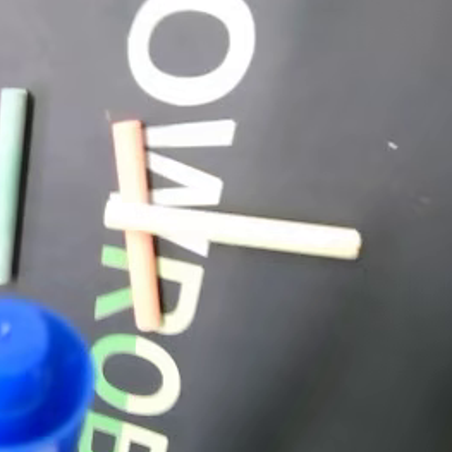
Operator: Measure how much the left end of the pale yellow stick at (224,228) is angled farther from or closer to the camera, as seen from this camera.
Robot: 1° farther.
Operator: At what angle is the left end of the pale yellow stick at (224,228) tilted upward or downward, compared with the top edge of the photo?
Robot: 7° up.
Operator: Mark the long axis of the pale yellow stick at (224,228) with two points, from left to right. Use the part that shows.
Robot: (105,212) and (360,245)
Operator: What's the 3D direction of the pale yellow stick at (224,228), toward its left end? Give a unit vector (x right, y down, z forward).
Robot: [-0.99, -0.14, 0.01]
